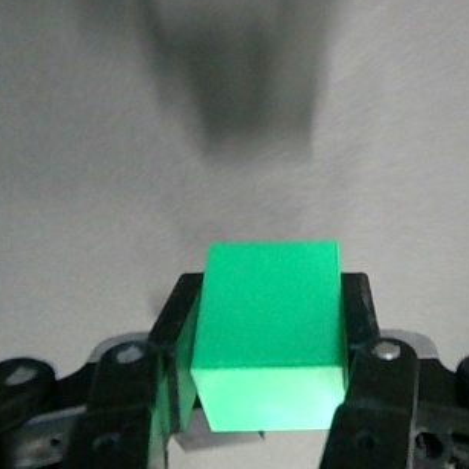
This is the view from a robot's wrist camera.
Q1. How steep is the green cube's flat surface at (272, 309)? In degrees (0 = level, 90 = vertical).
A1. 88 degrees

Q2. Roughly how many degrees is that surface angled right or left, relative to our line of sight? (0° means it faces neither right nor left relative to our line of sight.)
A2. Left by 4 degrees

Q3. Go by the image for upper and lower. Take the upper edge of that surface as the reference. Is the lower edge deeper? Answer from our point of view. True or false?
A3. False

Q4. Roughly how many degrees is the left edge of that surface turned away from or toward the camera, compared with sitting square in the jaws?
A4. 0 degrees

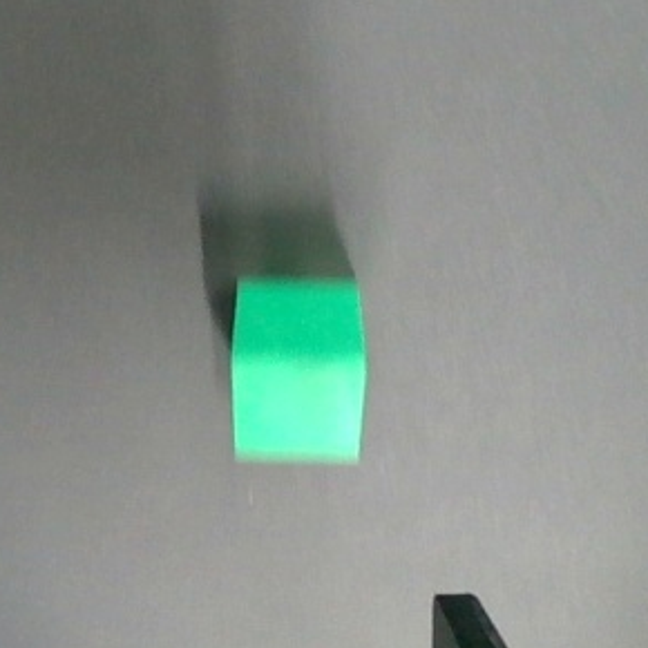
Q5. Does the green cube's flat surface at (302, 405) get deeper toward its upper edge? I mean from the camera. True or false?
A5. False

